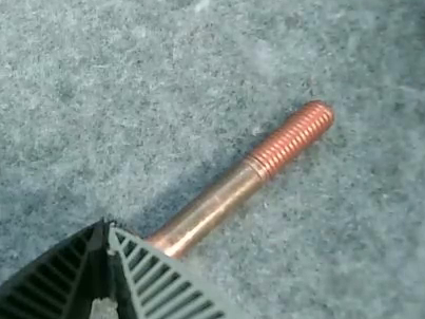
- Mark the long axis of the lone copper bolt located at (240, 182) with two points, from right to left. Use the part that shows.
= (329, 107) and (157, 251)
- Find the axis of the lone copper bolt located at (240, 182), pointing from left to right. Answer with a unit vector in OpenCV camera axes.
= x=0.75, y=-0.63, z=0.21
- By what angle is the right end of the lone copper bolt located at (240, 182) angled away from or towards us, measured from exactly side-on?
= 14 degrees away
